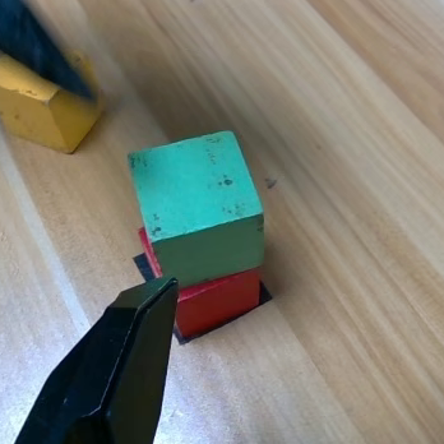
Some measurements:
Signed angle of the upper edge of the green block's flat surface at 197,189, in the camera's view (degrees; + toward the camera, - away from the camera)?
-37
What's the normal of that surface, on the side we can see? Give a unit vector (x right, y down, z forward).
x=-0.05, y=-0.55, z=-0.84
